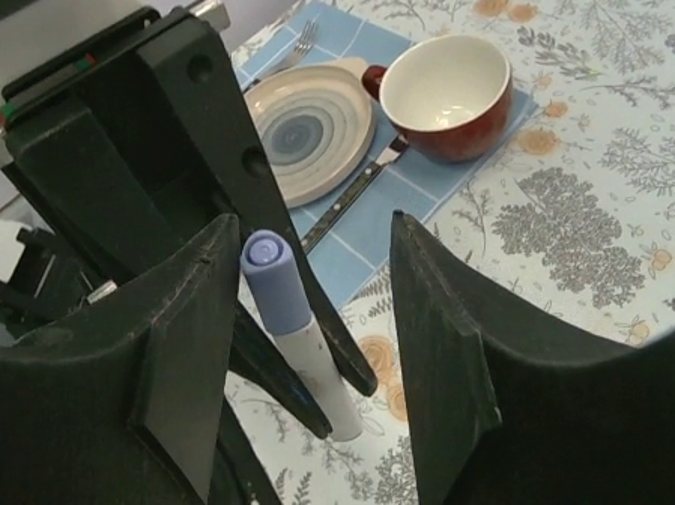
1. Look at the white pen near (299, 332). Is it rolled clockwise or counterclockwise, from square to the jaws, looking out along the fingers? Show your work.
Ends: upper (250, 234); lower (352, 438)
Axis, lower to upper (right, down, forward): [-0.24, -0.64, -0.73]
Fingers: [-0.01, -0.86, 0.50]
Result: counterclockwise
